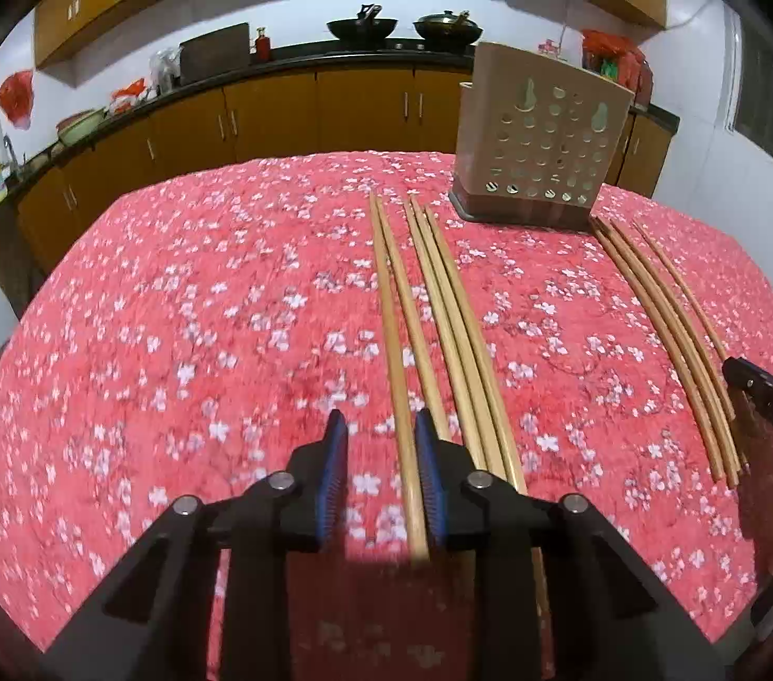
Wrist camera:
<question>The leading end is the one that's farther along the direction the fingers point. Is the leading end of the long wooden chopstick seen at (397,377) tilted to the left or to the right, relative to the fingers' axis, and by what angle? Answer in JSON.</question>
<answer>{"direction": "left", "degrees": 6}</answer>
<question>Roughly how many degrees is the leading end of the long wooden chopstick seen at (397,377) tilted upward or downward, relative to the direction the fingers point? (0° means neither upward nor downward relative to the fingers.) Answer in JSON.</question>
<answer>{"direction": "up", "degrees": 36}</answer>
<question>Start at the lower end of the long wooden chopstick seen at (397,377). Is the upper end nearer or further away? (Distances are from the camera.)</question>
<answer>further away</answer>
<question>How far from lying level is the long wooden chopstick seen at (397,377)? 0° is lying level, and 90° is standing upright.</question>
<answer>0°</answer>
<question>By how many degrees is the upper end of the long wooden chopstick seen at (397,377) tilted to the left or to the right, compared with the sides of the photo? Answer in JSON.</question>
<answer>{"direction": "left", "degrees": 8}</answer>
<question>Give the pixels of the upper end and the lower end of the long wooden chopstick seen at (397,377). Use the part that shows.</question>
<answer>(371,193) and (420,561)</answer>
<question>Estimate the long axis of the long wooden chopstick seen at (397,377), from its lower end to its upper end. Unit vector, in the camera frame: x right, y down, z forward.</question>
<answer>[-0.09, -0.77, 0.63]</answer>
